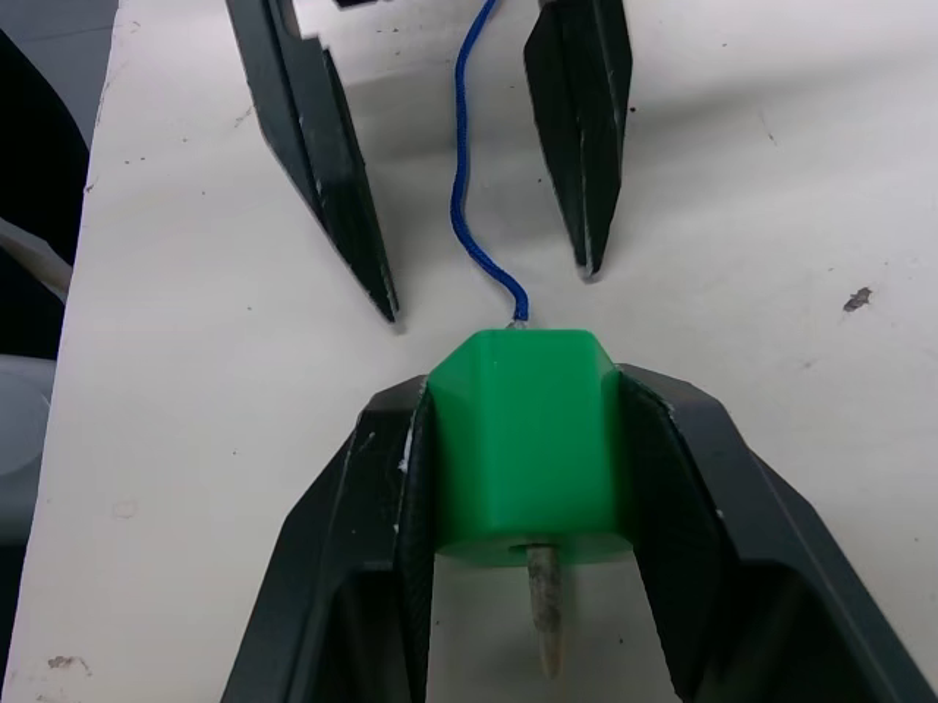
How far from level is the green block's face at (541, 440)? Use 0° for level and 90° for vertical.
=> 10°
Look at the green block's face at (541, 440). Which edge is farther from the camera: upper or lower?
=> upper
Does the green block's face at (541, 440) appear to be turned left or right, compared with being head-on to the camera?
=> right
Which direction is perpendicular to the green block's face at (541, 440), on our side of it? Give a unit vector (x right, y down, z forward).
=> [0.10, -0.47, -0.88]
